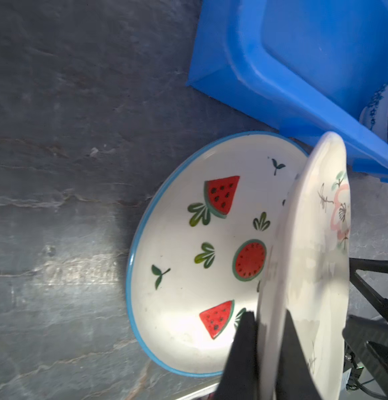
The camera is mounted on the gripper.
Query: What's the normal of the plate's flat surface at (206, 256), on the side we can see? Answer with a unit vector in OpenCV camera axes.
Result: (0.40, 0.21, -0.89)
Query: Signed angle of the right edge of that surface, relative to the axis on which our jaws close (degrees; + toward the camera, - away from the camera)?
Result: -39
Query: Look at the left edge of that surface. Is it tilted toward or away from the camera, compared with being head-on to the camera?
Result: Toward the camera.
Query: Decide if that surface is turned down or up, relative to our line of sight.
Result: Down.
